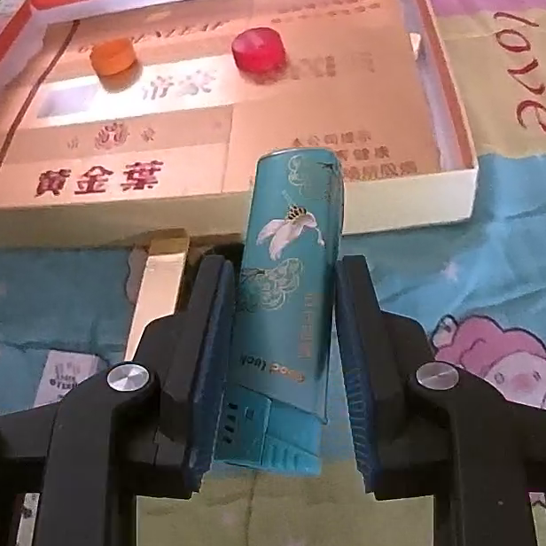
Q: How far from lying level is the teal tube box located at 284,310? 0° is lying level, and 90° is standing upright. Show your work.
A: Ends: upper 299,147; lower 268,472
Axis, lower to upper (right, down, forward): [0.10, -0.93, 0.36]
Up: [-0.18, -0.53, -0.83]
Result: 10°.
